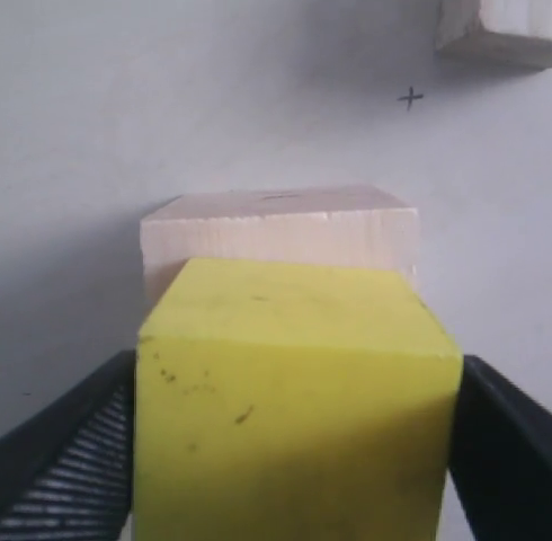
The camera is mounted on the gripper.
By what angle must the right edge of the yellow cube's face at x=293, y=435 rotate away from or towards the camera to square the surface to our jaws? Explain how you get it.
Normal (right, down, forward): (-0.01, 0.21, -0.98)
Line between the fingertips: (1.00, 0.00, -0.04)
Result: Turn it 2° towards the camera
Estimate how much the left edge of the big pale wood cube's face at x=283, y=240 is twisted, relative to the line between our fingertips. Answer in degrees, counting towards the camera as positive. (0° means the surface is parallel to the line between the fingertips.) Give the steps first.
Normal (right, down, forward): (0.00, 0.19, -0.98)
Line between the fingertips: (1.00, 0.00, -0.04)
Result: 2
